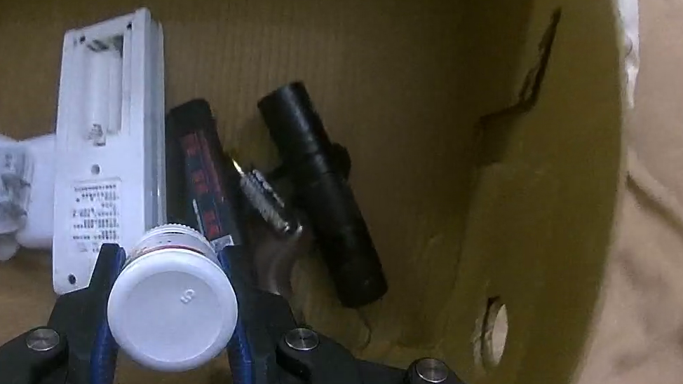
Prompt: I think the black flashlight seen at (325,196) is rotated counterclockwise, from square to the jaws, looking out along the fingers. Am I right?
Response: yes

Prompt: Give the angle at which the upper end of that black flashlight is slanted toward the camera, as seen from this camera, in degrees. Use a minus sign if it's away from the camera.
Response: 5

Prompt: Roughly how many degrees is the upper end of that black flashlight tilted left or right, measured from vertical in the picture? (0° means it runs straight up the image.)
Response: left by 22 deg

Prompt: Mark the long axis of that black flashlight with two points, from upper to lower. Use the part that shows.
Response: (278,87) and (366,306)

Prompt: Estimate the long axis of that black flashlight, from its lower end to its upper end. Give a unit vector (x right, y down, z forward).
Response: [-0.38, -0.92, -0.09]

